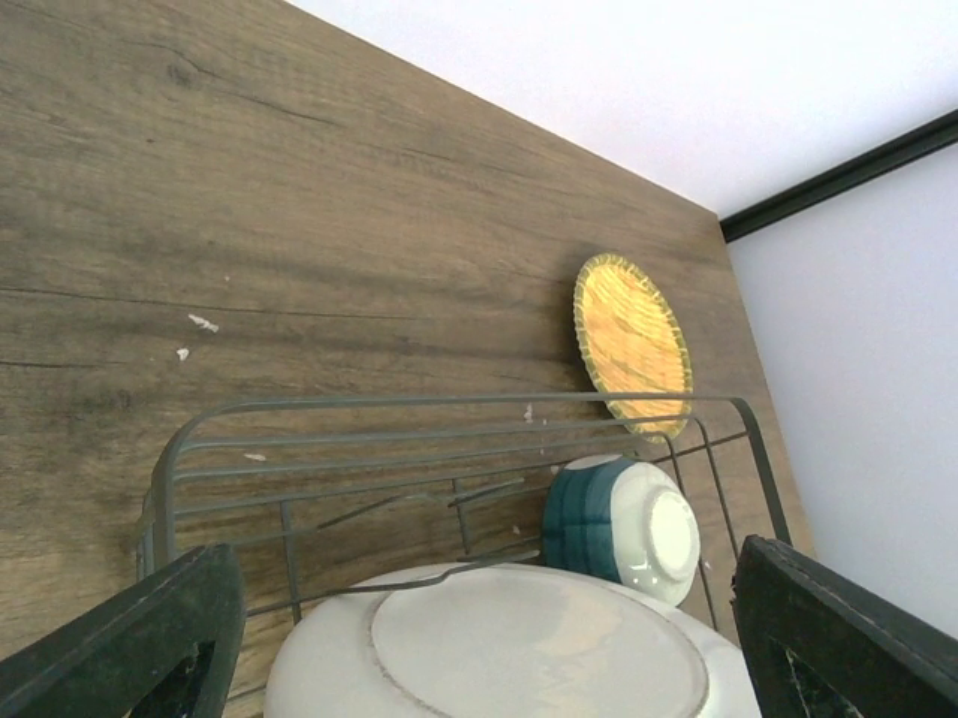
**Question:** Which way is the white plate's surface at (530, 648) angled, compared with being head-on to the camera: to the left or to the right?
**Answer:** Right

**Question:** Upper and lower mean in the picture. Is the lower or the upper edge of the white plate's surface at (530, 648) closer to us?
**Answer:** Lower

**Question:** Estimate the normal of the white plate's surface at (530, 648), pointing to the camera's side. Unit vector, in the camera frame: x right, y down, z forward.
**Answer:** [0.11, -0.99, -0.08]

